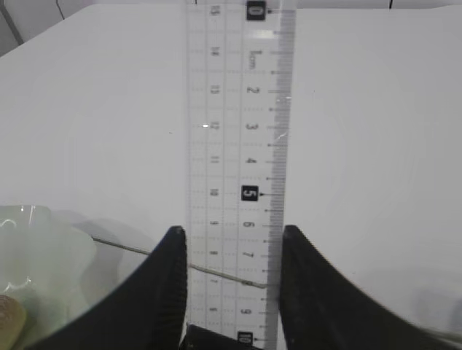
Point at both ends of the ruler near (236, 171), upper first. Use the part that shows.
(236, 0) and (235, 348)
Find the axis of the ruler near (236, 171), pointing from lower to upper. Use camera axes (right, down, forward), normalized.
x=0.00, y=-0.96, z=-0.27
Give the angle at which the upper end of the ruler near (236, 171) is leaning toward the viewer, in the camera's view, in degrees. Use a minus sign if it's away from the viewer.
19
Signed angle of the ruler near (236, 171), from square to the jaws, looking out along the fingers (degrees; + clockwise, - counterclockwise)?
0
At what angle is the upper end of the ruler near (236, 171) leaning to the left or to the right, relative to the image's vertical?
0°
